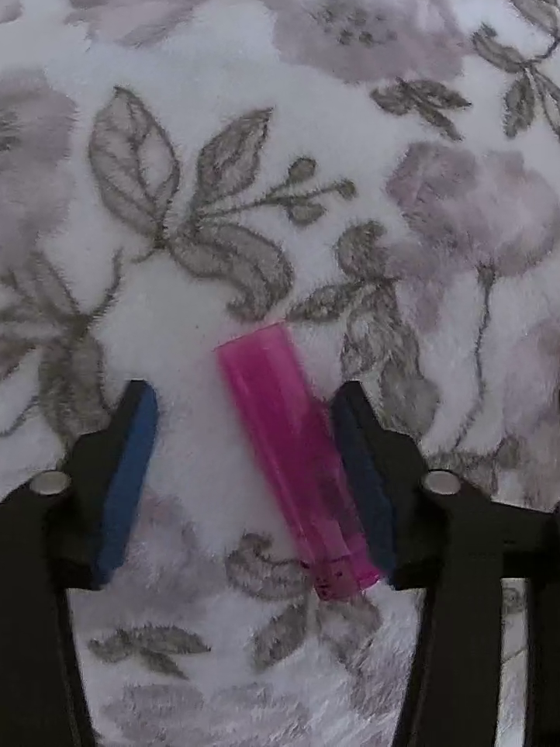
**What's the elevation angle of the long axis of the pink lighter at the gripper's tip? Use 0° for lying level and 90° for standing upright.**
5°

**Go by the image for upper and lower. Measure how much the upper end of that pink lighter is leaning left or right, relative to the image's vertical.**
left by 20°

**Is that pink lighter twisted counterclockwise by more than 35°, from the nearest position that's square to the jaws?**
no

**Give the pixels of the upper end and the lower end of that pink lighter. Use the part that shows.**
column 251, row 332 and column 349, row 598

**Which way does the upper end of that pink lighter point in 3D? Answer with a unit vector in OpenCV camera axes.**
x=-0.35, y=-0.94, z=0.00

